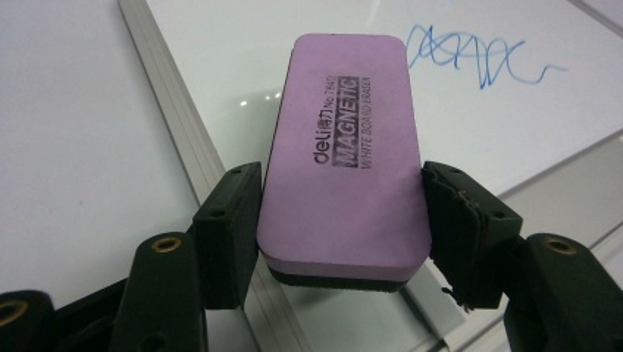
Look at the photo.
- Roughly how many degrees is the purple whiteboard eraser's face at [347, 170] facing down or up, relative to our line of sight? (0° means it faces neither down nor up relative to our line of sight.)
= Up by 33°.
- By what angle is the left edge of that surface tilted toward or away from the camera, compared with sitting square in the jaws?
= Away by 1°.
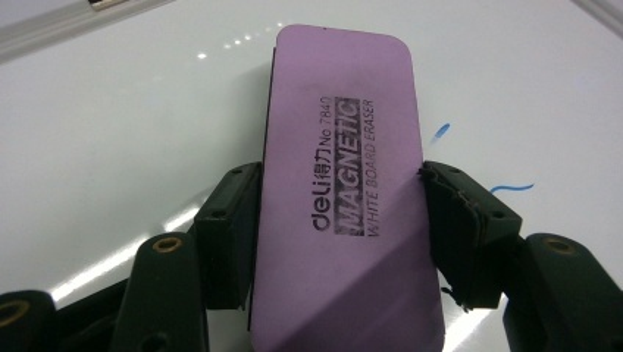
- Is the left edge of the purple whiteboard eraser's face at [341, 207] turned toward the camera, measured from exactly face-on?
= Yes.
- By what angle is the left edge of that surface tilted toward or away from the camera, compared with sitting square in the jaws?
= Toward by 6°.
